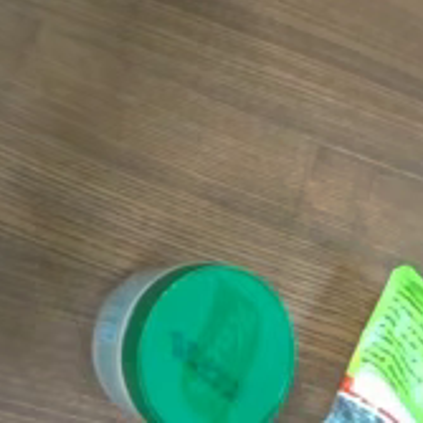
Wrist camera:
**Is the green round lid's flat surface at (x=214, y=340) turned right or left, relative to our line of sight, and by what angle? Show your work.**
Normal (right, down, forward): [0.30, -0.07, -0.95]
Result: right by 18 deg

